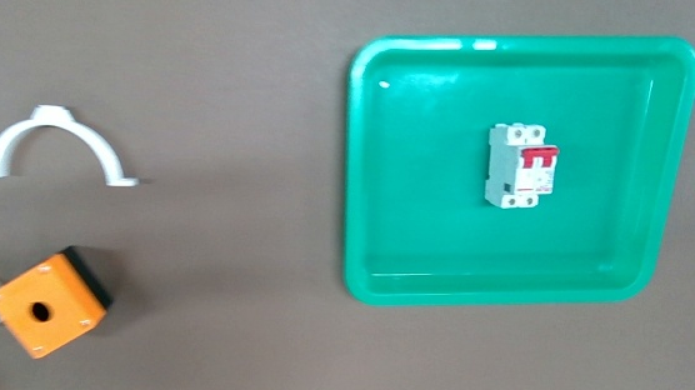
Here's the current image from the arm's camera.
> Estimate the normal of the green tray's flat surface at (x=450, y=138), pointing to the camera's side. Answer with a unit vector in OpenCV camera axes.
x=0.13, y=0.17, z=-0.98
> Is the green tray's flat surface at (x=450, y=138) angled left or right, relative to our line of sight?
right
